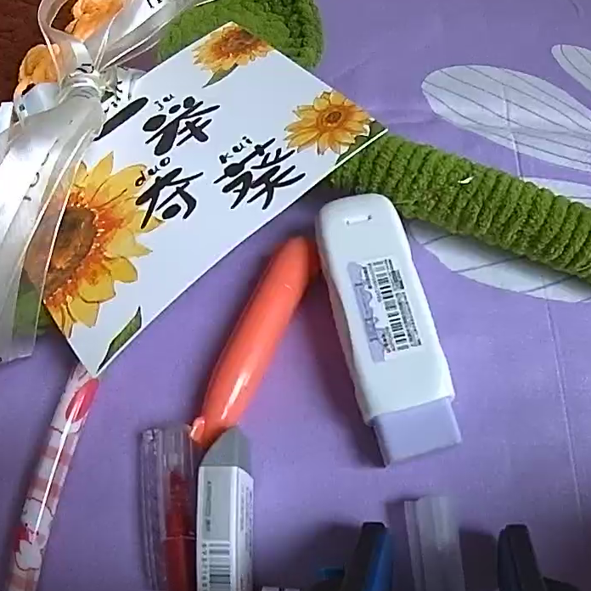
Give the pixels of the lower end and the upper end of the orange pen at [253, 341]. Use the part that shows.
[206, 448] and [307, 238]
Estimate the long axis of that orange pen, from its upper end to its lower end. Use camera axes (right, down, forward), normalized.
(-0.42, 0.83, -0.37)
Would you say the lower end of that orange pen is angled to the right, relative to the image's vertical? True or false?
false
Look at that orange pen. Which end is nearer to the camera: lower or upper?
lower
